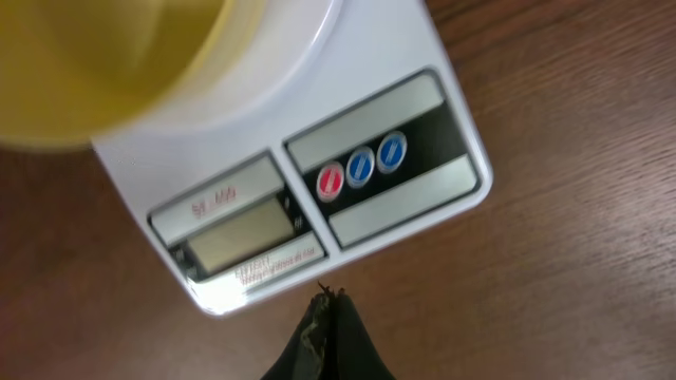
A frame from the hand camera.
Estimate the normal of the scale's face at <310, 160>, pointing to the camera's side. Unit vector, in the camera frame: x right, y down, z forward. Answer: [-0.05, 0.28, -0.96]
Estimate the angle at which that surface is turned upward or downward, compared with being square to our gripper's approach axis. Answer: 10° upward
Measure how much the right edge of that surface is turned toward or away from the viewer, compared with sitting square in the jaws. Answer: 3° toward the viewer
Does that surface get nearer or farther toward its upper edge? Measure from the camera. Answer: Nearer
